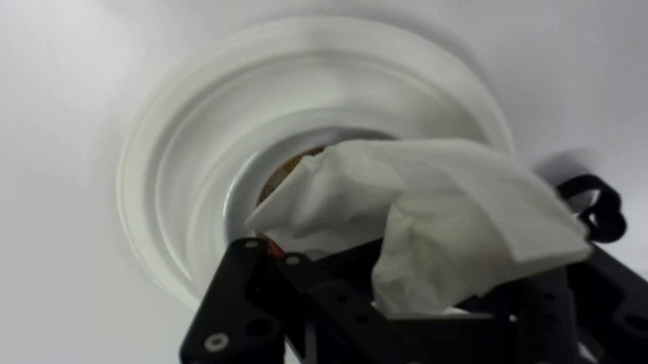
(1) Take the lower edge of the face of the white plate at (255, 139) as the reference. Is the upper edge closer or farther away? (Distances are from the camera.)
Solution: Closer
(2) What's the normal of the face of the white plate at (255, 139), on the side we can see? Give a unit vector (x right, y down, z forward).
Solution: x=0.07, y=0.49, z=-0.87
